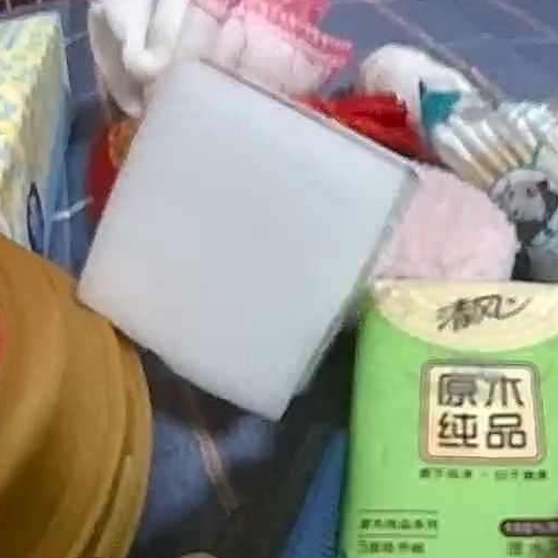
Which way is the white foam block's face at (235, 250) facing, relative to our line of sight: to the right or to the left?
Left.
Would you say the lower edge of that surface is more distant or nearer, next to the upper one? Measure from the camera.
More distant.
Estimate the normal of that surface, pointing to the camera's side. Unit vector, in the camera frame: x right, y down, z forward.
x=-0.27, y=0.27, z=-0.92
